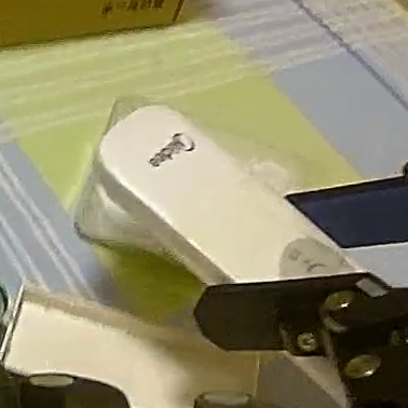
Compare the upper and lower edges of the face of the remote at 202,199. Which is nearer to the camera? lower
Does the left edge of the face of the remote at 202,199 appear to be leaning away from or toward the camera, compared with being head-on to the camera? toward
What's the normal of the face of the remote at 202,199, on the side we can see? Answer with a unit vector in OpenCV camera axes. x=0.36, y=-0.57, z=-0.74
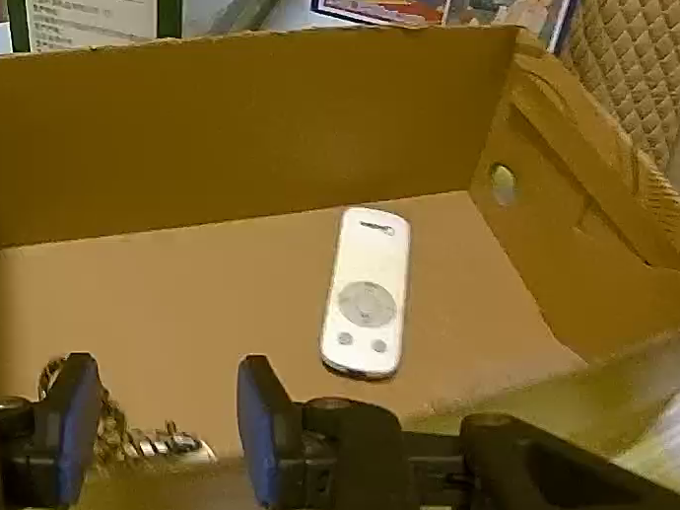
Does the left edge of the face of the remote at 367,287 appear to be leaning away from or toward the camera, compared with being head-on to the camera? toward
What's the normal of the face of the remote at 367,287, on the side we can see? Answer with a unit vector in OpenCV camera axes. x=0.19, y=-0.66, z=-0.72
